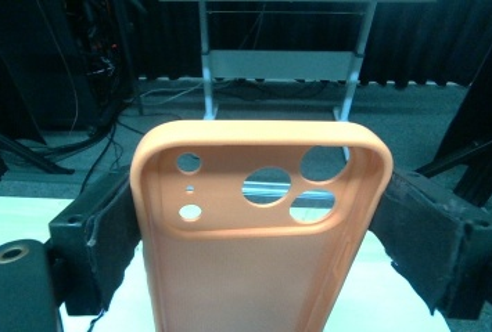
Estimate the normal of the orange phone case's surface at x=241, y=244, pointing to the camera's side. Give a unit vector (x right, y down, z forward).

(0.12, 0.47, -0.87)

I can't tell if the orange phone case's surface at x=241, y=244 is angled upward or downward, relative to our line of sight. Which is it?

Down.

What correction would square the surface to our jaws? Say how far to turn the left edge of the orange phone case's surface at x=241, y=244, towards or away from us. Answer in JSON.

{"turn": "away", "degrees": 4}

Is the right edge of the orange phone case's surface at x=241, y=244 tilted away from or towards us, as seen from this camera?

Away.

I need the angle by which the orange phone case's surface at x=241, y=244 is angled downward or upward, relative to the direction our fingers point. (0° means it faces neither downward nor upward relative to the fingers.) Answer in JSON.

{"direction": "down", "degrees": 10}

